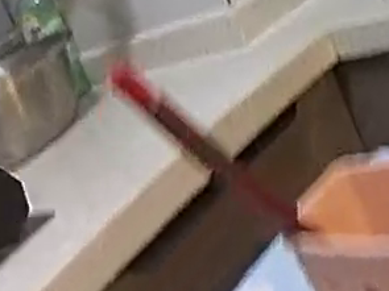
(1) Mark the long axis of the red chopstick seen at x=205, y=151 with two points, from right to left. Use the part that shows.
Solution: x=302, y=231 and x=113, y=67
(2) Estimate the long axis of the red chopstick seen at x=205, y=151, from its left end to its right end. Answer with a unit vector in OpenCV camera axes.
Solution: (0.74, 0.61, 0.29)
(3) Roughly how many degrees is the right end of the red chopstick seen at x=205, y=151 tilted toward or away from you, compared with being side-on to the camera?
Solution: Away from me by 18°
